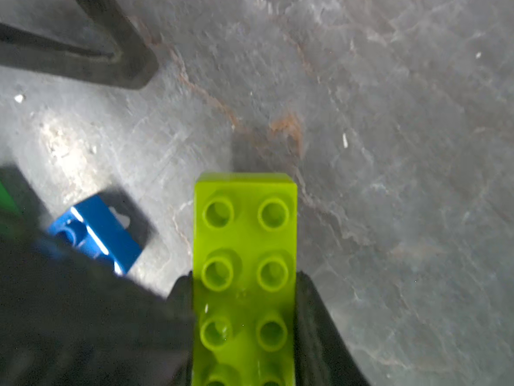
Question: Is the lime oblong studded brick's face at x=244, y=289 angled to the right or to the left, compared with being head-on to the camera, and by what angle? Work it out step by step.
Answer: Normal (right, down, forward): x=0.05, y=0.16, z=-0.99
Result: 1 degree right

